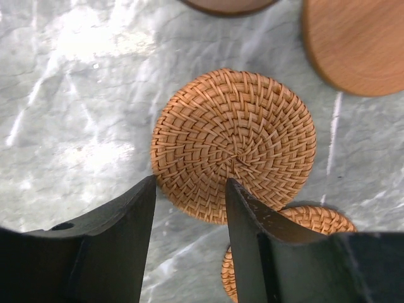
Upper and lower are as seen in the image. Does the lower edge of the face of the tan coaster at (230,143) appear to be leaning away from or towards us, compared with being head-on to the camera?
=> Away from us.
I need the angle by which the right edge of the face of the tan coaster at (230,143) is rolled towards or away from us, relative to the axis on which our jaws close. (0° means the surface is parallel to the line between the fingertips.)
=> 4 degrees away from us.
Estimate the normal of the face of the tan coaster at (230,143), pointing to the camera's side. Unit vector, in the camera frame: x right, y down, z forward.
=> x=0.06, y=0.32, z=-0.94
